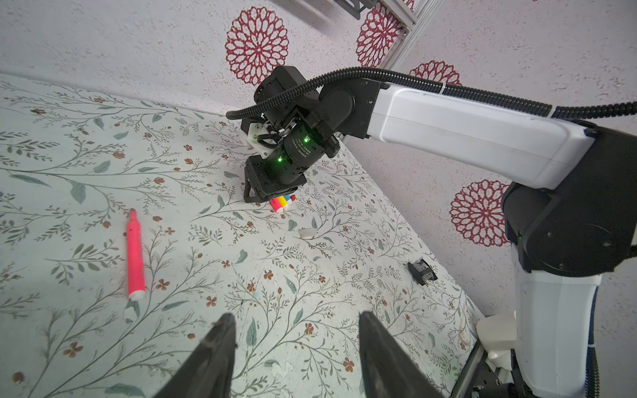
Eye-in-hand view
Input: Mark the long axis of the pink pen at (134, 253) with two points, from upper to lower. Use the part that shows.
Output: (132, 209) and (137, 300)
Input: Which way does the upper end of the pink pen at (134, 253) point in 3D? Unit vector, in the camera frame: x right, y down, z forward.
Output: x=-0.45, y=-0.77, z=0.46
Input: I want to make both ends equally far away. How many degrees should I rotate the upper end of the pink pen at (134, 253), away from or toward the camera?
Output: Turn it toward the camera by 30 degrees
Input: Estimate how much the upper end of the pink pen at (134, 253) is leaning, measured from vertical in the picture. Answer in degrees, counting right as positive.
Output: -3
